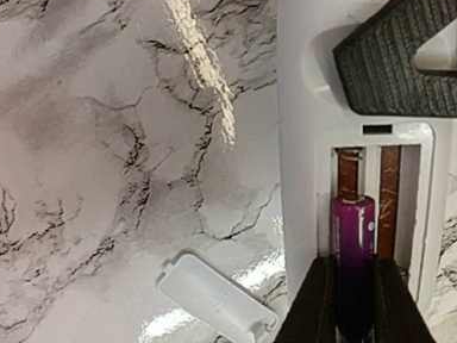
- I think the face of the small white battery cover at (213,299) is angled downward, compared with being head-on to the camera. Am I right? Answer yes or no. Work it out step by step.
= Normal (right, down, forward): (0.05, 0.15, -0.99)
Result: yes
